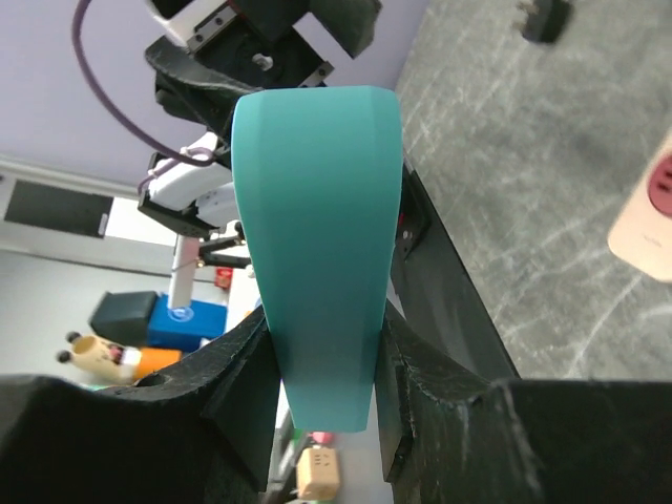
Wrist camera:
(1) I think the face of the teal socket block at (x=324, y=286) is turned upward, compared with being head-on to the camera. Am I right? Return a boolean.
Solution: false
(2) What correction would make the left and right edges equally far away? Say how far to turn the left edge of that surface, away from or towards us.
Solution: turn it 1 degree towards us
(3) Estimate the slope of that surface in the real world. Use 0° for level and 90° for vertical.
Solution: 87 degrees
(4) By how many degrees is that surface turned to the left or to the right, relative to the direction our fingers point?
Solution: 2 degrees right
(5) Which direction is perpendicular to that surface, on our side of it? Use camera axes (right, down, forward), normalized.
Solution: x=0.01, y=0.72, z=-0.70
